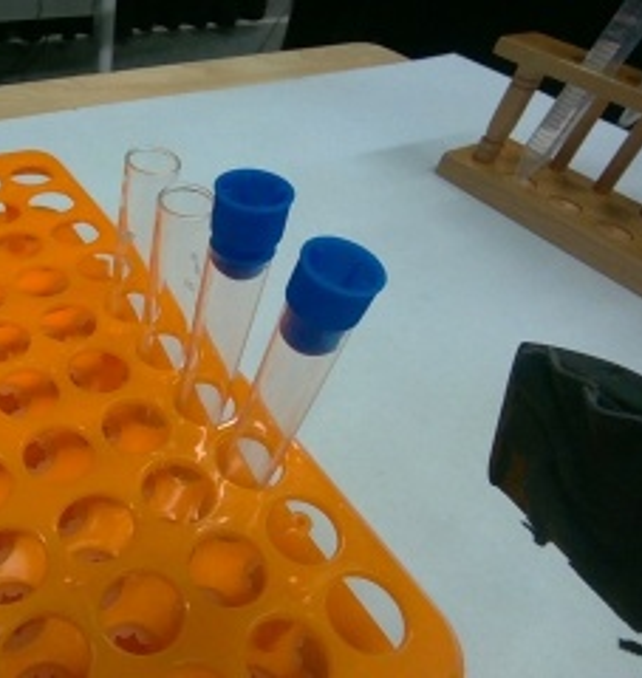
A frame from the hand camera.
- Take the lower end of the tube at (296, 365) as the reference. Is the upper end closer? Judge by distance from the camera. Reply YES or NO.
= YES
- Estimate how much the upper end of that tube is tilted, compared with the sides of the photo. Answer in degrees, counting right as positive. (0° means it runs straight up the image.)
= 25
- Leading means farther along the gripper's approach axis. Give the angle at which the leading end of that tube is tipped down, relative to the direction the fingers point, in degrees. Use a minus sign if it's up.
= 58
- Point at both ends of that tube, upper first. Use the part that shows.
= (352, 242) and (241, 484)
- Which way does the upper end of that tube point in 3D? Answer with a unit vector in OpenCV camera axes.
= (0.30, -0.64, -0.70)
